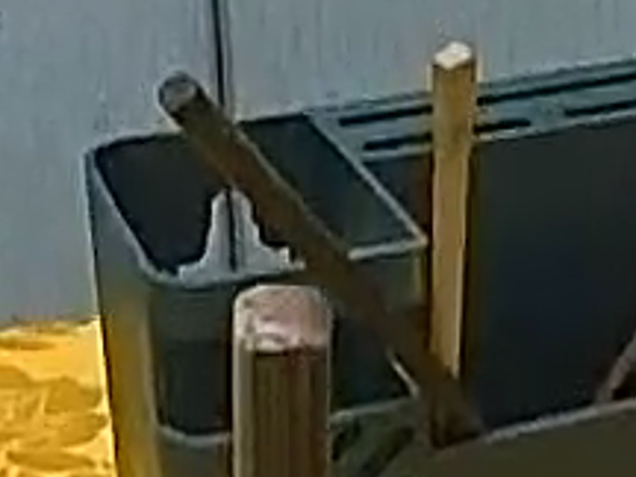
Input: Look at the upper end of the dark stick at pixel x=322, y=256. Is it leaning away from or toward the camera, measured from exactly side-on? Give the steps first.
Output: Ends: upper x=164, y=82; lower x=479, y=430
Axis, lower to upper (right, down, forward): (-0.44, -0.49, -0.75)
Result: Toward
